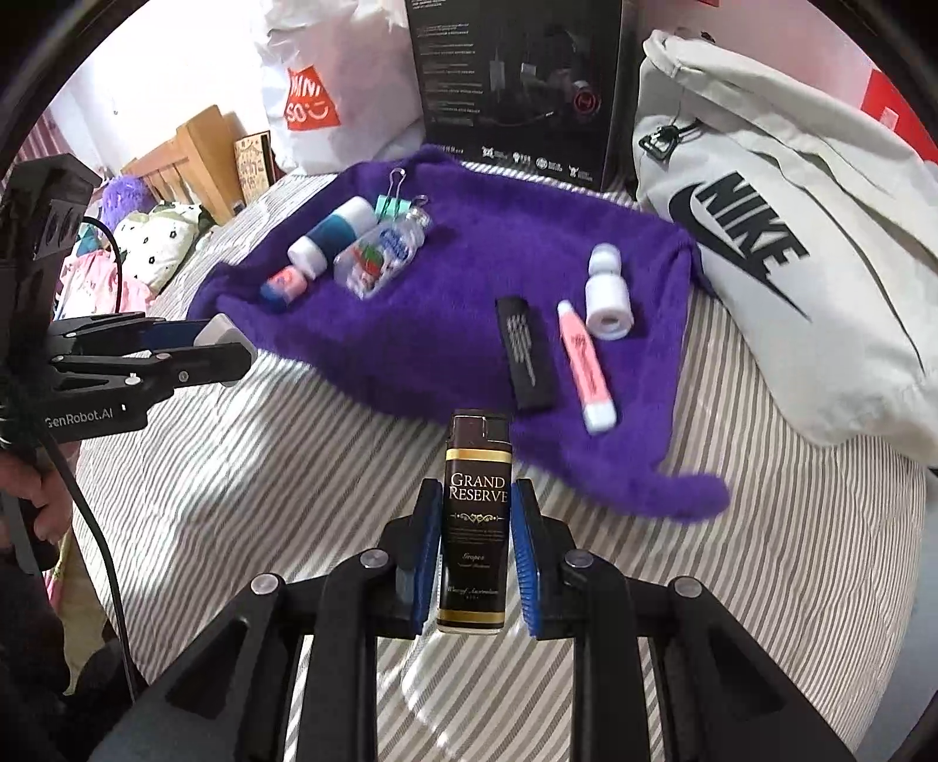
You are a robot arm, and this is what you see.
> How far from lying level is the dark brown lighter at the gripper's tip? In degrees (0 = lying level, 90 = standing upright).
6°
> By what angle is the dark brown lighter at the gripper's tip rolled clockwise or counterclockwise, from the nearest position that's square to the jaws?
clockwise by 4°
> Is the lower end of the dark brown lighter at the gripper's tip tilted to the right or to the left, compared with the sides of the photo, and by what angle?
to the left by 3°
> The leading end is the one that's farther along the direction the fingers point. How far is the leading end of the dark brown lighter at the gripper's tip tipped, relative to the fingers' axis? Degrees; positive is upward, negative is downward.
54
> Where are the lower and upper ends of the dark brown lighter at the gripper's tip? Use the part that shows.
(470, 633) and (483, 410)
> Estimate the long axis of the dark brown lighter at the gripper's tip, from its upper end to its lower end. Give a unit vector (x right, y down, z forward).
x=-0.06, y=0.91, z=-0.40
